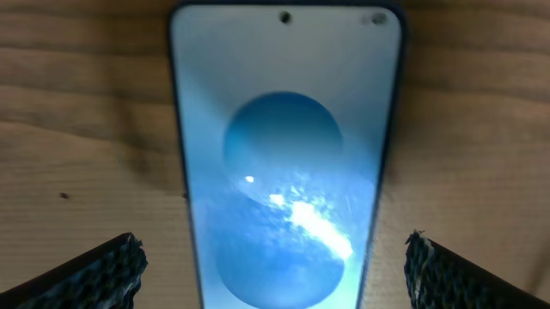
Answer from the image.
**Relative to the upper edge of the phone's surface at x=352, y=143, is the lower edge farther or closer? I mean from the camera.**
farther

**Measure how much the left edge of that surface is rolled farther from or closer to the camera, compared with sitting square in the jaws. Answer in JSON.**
{"direction": "none", "degrees": 0}

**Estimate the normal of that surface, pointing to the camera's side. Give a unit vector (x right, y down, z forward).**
[-0.02, 0.34, -0.94]

